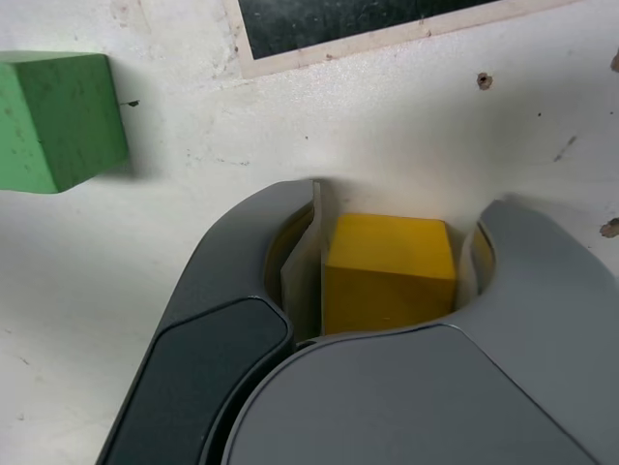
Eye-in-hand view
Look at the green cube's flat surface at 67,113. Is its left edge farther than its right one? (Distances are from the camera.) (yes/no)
No
